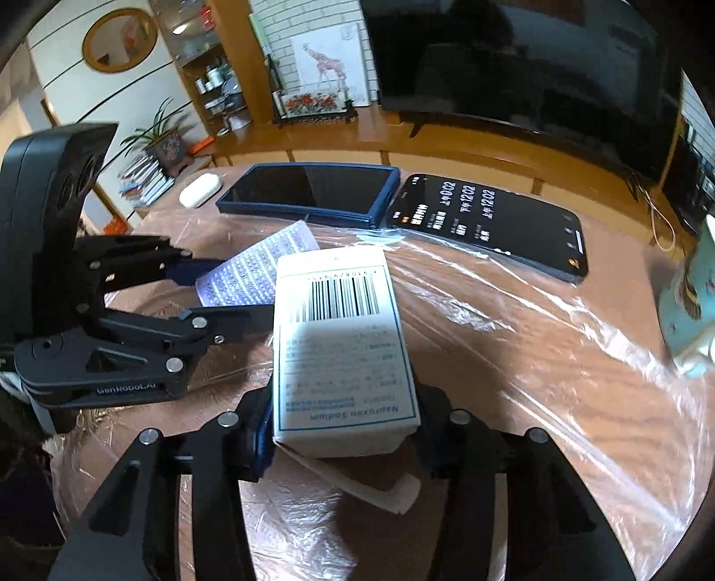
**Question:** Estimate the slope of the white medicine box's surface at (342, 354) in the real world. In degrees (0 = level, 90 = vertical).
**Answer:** 9°

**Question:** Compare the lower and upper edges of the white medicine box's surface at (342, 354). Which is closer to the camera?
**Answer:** the lower edge

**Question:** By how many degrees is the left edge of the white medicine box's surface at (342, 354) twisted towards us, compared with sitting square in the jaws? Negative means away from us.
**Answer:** -4

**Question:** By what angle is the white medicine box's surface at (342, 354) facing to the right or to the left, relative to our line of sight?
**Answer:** to the left by 5°

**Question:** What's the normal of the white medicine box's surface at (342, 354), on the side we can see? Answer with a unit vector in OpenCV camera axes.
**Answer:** (-0.03, -0.58, -0.82)

